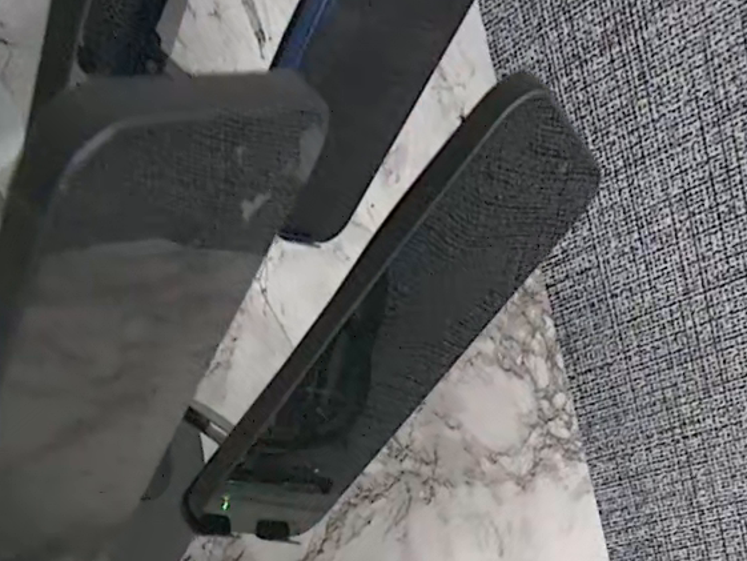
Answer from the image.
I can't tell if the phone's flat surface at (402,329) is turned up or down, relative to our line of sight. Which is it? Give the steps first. Normal (right, down, forward): [0.58, 0.62, -0.53]
Result: down
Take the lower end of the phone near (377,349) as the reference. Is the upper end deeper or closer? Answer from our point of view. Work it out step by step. Ends: upper (567,113); lower (218,546)
Axis, lower to upper (right, down, forward): [0.66, -0.74, -0.14]
Result: closer
